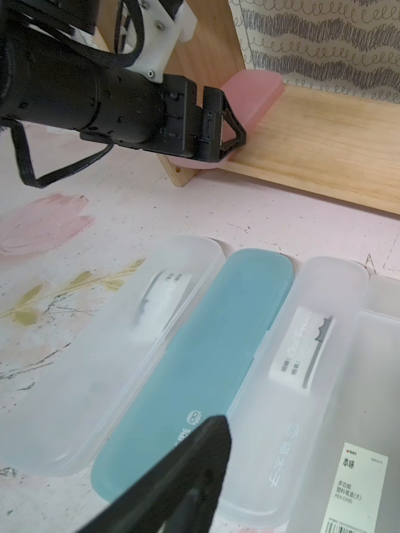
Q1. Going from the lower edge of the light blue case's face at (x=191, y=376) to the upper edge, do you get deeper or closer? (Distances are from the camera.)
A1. deeper

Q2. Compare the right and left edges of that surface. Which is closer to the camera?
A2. the right edge

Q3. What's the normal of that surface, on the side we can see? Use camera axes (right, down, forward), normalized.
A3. (-0.37, -0.64, -0.68)

